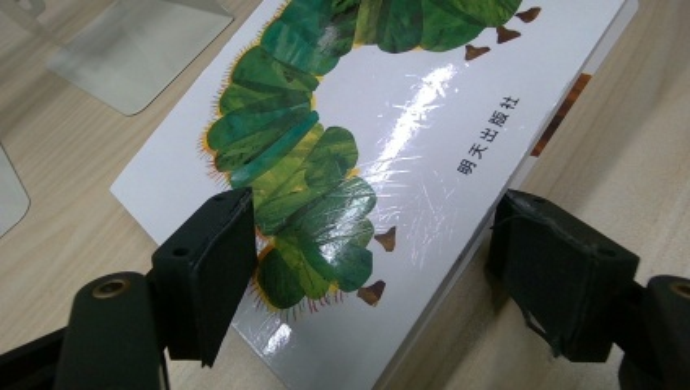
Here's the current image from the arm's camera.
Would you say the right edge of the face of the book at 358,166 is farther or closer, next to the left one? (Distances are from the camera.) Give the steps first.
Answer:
Normal (right, down, forward): [-0.31, -0.37, -0.87]
Result: Closer
